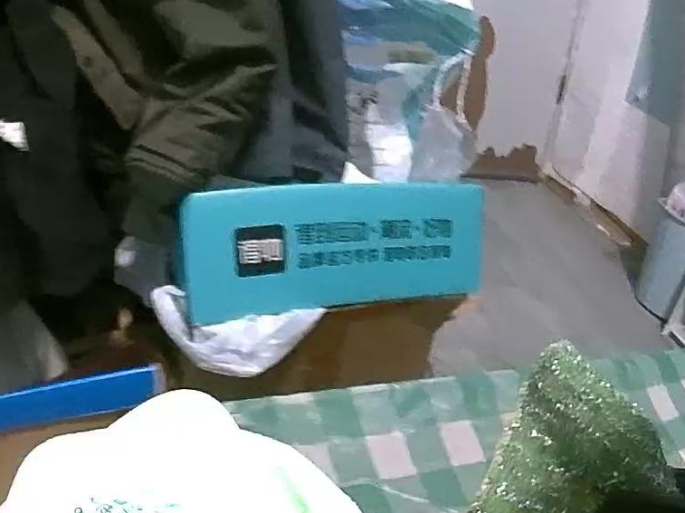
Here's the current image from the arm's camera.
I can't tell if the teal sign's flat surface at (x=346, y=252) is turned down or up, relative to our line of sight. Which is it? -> Down.
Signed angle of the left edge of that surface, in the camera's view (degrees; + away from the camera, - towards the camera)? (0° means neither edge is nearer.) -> -25
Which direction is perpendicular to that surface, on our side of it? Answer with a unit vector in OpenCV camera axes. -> x=0.40, y=0.18, z=-0.90
